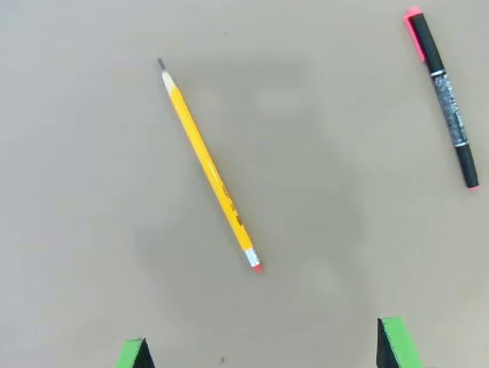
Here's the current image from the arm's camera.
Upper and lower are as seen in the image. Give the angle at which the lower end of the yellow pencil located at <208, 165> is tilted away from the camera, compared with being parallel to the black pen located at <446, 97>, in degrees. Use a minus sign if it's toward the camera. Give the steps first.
Ends: lower <259, 271>; upper <158, 58>
Axis, upper to lower (right, down, forward): [0.43, 0.90, 0.08]
Other ends: lower <474, 189>; upper <410, 8>
Other axis, upper to lower: [0.39, 0.92, 0.10]
Result: -1
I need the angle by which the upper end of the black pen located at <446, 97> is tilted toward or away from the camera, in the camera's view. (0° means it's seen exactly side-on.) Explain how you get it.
Ends: upper <410, 8>; lower <474, 189>
Axis, lower to upper (right, down, forward): [-0.39, -0.92, -0.10]
Result: Toward the camera by 4 degrees
